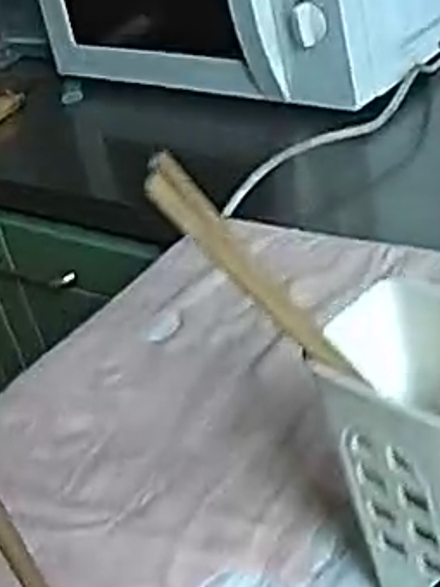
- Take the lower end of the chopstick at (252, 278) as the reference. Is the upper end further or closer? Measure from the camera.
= closer
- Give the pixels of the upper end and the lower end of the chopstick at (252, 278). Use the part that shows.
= (148, 165) and (360, 389)
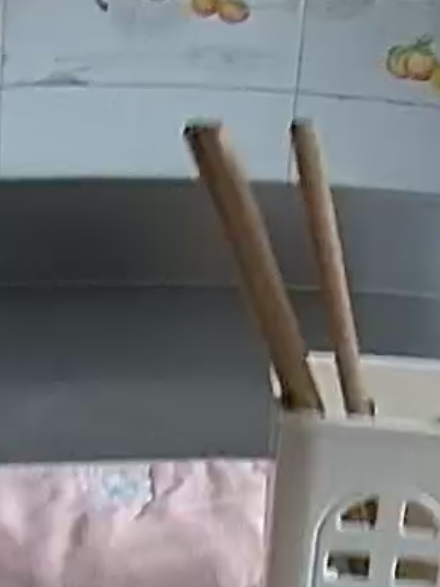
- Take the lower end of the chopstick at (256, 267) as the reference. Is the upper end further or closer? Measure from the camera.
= closer
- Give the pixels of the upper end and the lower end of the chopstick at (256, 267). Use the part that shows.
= (202, 119) and (310, 416)
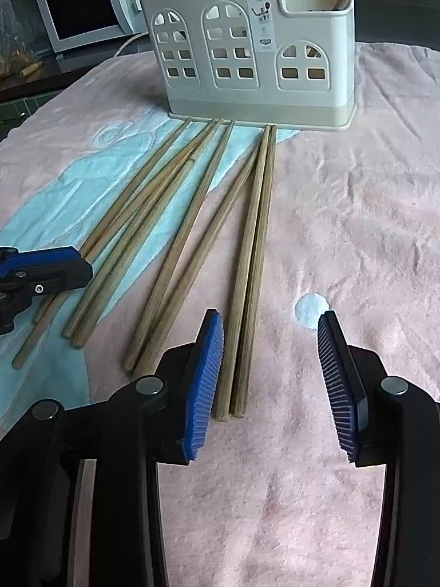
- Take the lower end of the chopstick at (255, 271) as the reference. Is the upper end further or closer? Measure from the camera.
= further
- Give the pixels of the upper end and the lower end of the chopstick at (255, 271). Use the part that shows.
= (275, 125) and (237, 417)
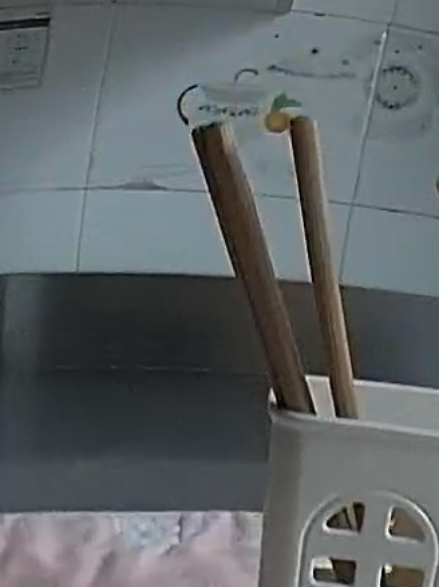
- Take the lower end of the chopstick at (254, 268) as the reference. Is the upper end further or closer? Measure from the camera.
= closer
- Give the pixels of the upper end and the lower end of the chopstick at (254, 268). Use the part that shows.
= (208, 123) and (302, 416)
